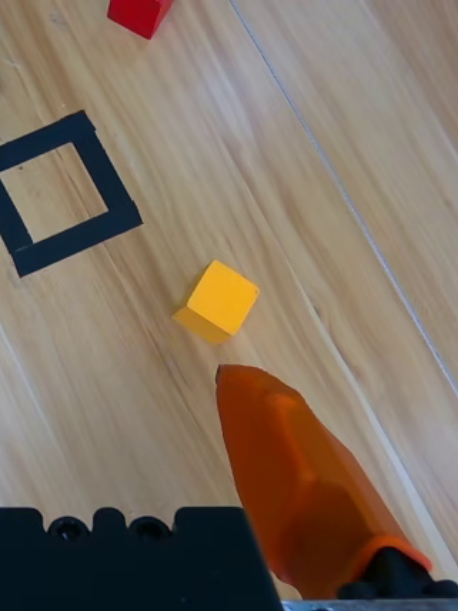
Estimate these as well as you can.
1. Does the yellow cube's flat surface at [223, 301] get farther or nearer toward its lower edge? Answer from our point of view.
Nearer.
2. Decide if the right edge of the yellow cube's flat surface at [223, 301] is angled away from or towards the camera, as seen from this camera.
Away.
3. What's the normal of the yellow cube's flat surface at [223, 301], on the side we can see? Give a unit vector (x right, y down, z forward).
(0.33, -0.21, -0.92)
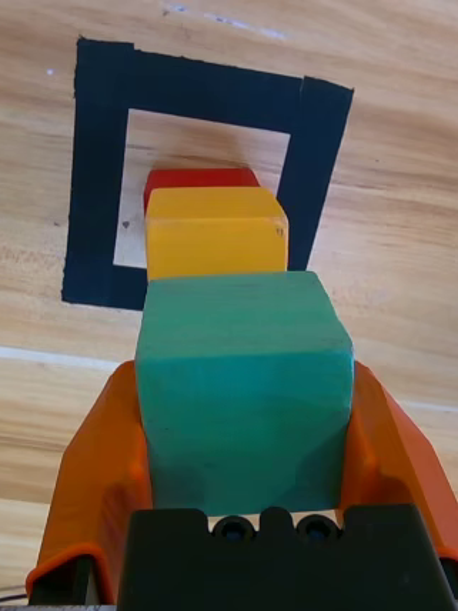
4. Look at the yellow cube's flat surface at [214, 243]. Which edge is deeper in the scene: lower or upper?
Lower.
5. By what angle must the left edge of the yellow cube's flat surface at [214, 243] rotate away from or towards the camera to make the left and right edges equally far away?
Turn it away from the camera by 3 degrees.
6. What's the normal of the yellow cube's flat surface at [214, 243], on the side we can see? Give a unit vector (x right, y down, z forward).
(0.08, 0.36, -0.93)
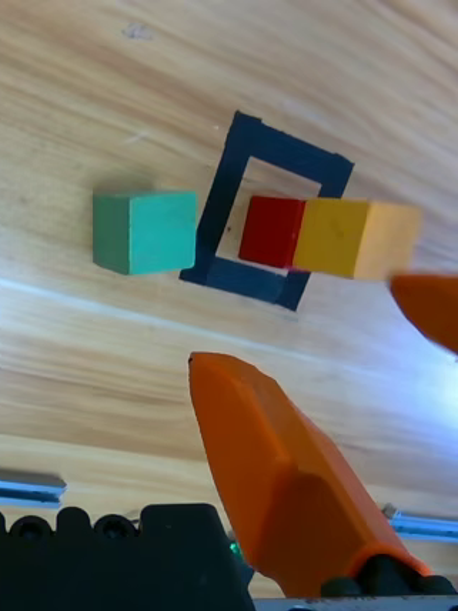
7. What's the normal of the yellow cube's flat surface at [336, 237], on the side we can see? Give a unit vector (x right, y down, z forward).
(-0.75, -0.01, -0.66)
